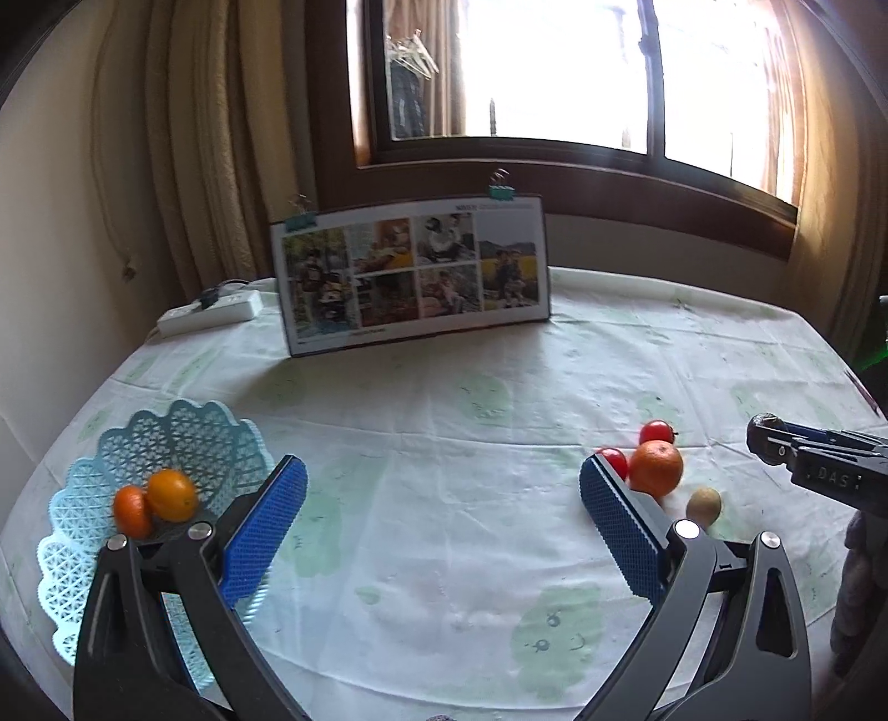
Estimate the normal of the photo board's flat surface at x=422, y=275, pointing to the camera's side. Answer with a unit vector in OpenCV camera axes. [0.18, 0.27, -0.94]
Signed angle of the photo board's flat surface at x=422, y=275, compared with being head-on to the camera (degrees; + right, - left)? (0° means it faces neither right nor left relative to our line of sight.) 7
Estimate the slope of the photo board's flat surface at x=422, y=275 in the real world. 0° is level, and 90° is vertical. 72°
